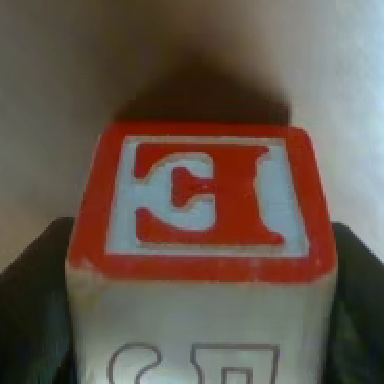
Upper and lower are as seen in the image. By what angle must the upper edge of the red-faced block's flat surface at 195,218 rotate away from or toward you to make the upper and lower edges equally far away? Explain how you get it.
Normal (right, down, forward): x=0.02, y=-0.76, z=-0.64
Result: turn it 48° toward me
